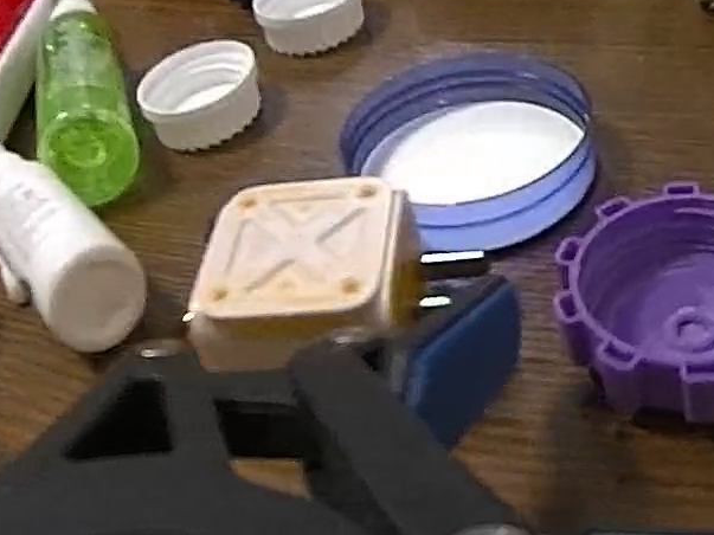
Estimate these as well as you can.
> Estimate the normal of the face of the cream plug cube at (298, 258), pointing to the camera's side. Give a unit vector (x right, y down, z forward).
(-0.26, -0.71, -0.65)
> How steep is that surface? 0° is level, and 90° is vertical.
0 degrees.
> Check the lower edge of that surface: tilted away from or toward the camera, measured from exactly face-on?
Toward the camera.
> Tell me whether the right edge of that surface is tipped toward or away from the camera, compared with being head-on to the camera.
Toward the camera.
